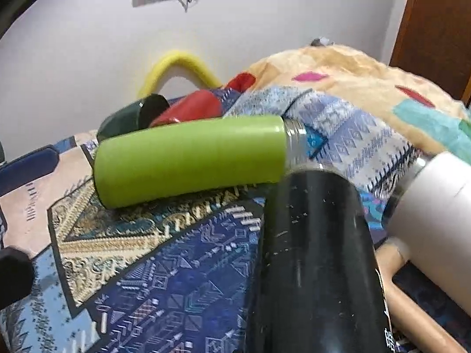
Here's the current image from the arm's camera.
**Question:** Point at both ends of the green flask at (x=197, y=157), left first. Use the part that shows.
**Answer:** (x=94, y=182) and (x=305, y=147)

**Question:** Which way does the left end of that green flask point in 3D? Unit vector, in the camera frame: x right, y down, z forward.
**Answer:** (-0.99, 0.10, -0.05)

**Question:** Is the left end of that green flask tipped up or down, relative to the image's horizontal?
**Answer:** Down.

